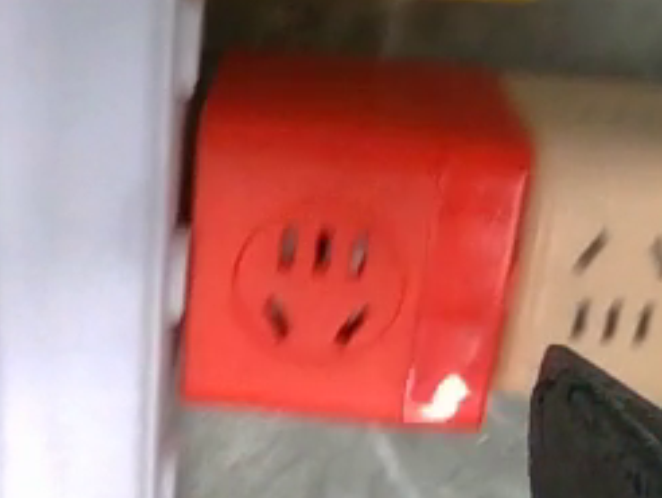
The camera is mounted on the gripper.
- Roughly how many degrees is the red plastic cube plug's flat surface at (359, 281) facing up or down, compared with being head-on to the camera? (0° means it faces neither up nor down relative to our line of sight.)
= down by 23°
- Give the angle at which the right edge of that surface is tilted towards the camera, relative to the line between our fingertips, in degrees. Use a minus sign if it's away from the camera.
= -4
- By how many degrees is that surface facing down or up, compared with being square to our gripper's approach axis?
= up by 31°
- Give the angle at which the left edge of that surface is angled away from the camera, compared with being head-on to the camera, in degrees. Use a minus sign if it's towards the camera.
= -7
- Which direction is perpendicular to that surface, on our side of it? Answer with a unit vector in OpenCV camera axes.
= (0.09, 0.36, -0.93)
